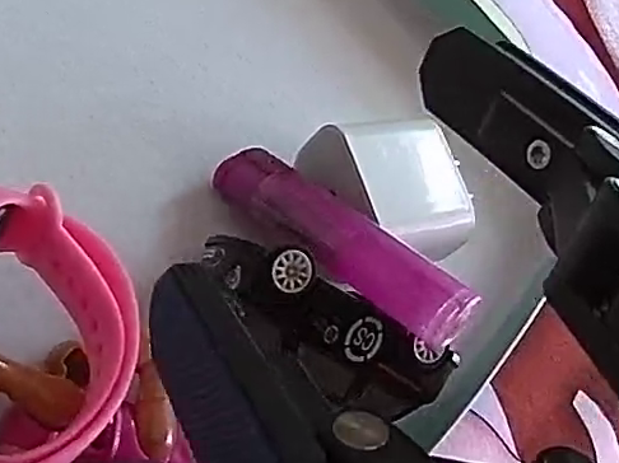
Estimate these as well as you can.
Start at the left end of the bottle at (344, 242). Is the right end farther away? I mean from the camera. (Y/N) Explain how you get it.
Ends: right (461, 331); left (225, 155)
Axis, left to right (right, down, forward): [0.73, 0.53, -0.43]
Result: N
